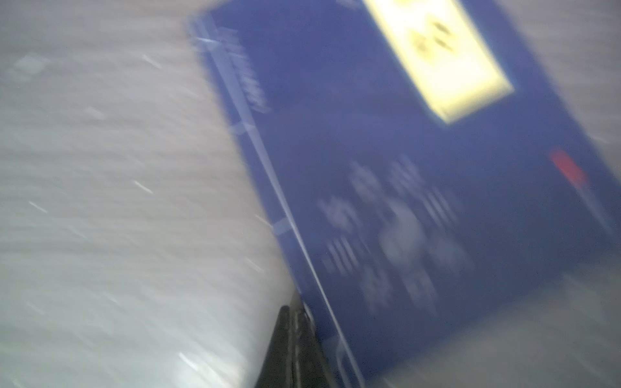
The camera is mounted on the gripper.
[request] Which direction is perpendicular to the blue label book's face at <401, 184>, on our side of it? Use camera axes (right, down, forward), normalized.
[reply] (-0.02, -0.14, -0.99)
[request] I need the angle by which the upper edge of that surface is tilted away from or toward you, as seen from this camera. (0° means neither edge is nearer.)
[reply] away by 11 deg
